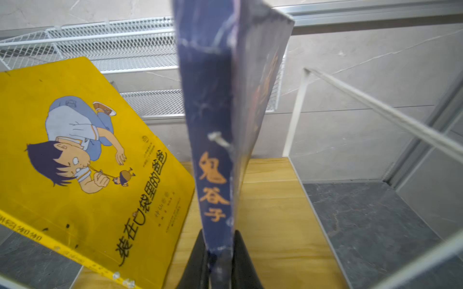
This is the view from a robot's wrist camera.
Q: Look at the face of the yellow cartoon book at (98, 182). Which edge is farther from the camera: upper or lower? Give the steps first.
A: Normal (right, down, forward): x=0.88, y=-0.35, z=-0.32
Result: the upper edge
